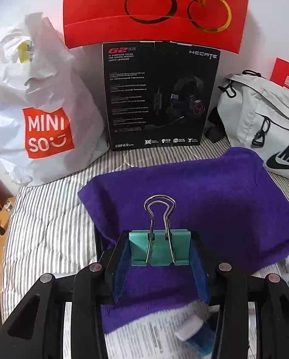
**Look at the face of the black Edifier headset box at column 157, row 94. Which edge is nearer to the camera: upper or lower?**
the upper edge

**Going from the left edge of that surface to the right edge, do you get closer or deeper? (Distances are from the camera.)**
deeper

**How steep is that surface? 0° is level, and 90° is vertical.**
90°

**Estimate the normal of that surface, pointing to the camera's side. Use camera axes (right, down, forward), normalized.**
(0.14, 0.73, -0.66)

